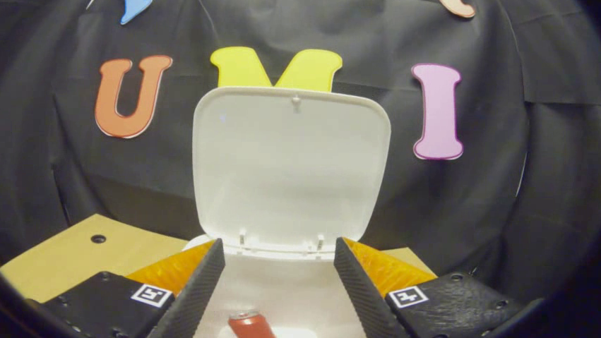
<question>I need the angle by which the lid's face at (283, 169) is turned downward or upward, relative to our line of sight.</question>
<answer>down by 18 degrees</answer>
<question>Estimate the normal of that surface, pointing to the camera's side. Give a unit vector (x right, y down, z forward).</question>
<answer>x=0.07, y=0.32, z=-0.95</answer>
